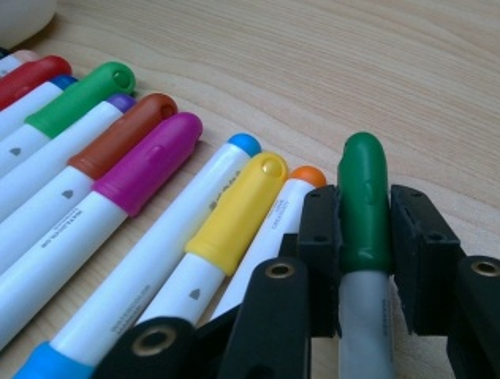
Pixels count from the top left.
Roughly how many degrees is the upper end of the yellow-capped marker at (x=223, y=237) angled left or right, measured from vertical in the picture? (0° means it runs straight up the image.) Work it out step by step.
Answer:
Ends: upper (x=277, y=154); lower (x=161, y=334)
Result: 33° right
